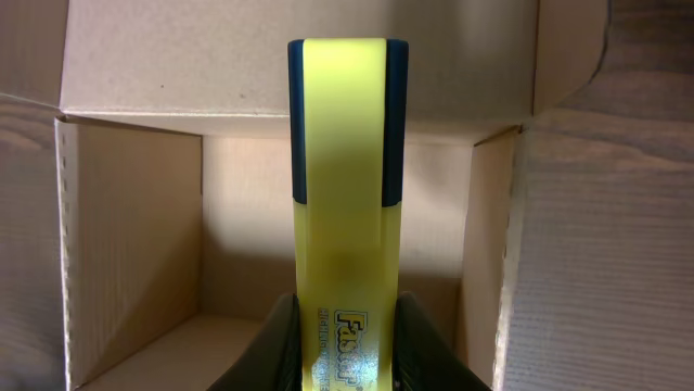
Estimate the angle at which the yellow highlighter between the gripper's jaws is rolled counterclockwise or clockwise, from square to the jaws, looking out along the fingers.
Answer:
1 degree CCW.
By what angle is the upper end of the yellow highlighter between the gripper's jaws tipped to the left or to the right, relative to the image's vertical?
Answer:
1 degree left.
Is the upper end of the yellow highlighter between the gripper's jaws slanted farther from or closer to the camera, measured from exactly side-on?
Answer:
Closer.
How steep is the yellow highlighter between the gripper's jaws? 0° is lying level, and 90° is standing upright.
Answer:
7 degrees.
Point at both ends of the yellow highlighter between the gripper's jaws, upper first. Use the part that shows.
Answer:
x=343, y=38 and x=348, y=390
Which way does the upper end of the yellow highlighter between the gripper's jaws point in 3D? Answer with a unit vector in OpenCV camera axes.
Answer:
(-0.01, -0.97, -0.22)
